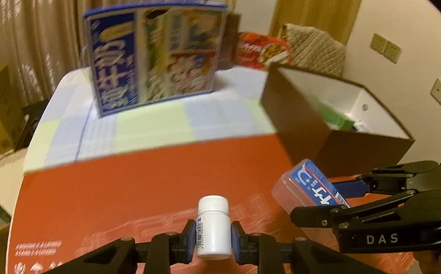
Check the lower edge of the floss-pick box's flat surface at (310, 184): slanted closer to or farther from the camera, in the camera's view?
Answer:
closer
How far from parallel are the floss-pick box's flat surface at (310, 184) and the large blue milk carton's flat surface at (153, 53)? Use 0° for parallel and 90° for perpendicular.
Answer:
85 deg
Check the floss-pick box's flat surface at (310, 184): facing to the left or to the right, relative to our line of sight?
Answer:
right
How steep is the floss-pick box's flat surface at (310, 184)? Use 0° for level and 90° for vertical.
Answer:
9 deg
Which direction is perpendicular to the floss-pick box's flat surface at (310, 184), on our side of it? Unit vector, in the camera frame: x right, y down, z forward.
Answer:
(0.10, -0.65, -0.76)
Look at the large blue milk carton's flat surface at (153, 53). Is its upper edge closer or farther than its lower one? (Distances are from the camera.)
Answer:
closer
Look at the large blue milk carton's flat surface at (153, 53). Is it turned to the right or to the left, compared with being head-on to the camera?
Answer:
right
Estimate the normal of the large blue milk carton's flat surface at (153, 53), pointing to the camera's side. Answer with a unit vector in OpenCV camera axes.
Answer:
(0.50, 0.63, -0.59)
